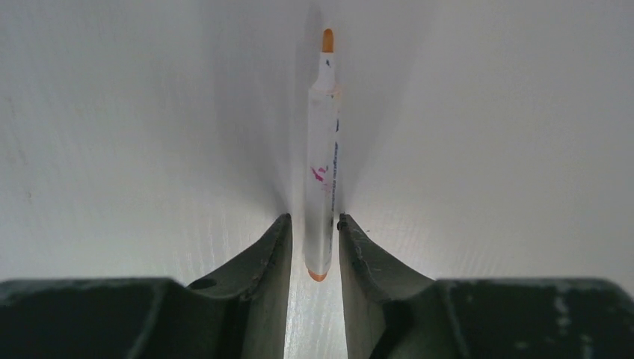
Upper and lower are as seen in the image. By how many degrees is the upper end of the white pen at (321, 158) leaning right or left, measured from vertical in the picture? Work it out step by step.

Ends: upper (326, 28); lower (316, 281)
Result: 2° right

